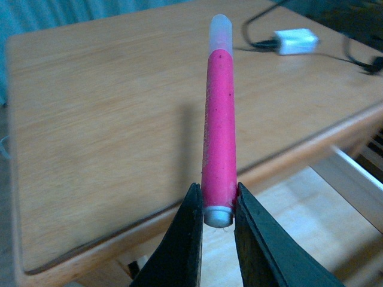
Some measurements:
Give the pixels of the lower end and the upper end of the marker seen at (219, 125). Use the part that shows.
(220, 227) and (219, 14)
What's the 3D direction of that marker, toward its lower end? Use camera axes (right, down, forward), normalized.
[-0.06, 0.84, -0.54]
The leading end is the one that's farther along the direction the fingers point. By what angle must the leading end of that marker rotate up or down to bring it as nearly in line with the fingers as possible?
Turn it down by 28°
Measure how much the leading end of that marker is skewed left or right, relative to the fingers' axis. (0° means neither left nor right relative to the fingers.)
Right by 3°
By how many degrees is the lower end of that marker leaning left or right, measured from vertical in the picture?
0°
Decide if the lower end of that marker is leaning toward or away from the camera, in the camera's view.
Toward
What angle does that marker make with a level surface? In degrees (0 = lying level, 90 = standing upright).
10°
